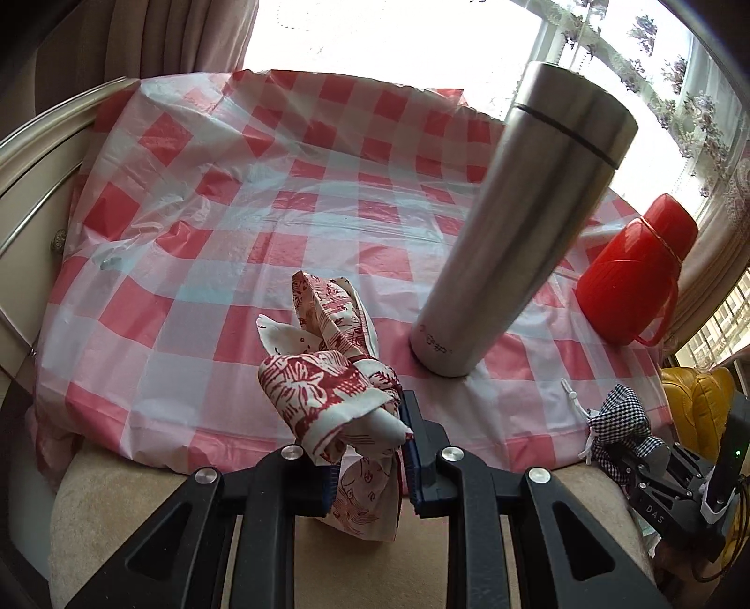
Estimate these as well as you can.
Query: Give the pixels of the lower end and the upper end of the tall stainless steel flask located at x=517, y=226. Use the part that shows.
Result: x=433, y=372 and x=579, y=75
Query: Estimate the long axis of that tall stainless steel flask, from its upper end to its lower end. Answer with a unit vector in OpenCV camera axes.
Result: (-0.18, 0.69, 0.70)
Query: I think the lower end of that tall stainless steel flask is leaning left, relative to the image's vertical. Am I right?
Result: Yep
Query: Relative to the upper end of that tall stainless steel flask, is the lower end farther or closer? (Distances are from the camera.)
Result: Farther
